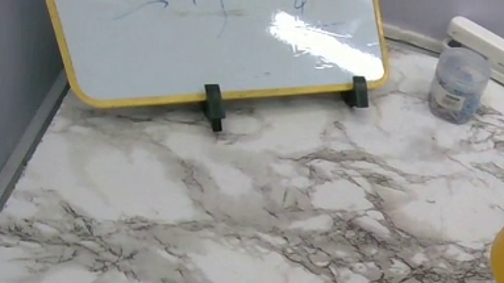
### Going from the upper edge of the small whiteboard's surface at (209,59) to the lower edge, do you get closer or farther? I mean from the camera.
closer

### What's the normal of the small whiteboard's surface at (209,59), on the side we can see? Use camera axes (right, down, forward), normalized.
x=0.14, y=-0.23, z=-0.96

